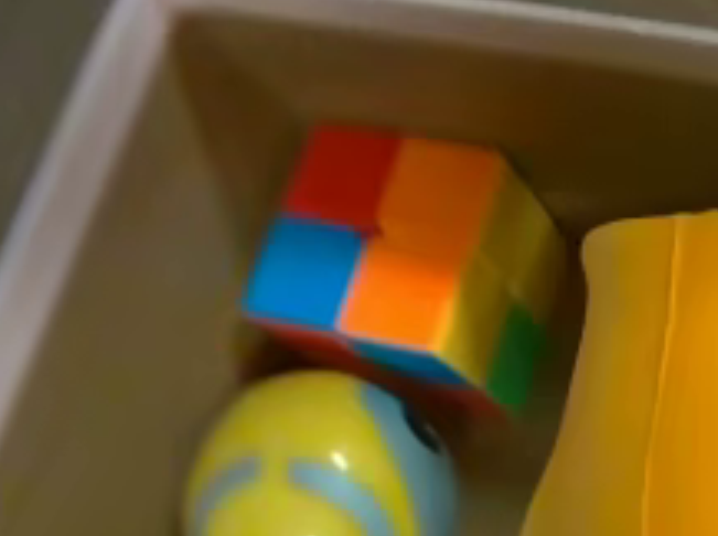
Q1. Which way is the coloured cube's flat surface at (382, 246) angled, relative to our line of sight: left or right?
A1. Left.

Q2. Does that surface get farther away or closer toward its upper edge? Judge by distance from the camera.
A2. Farther away.

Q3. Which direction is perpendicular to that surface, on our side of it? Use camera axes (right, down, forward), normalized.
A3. (-0.46, -0.35, -0.82)

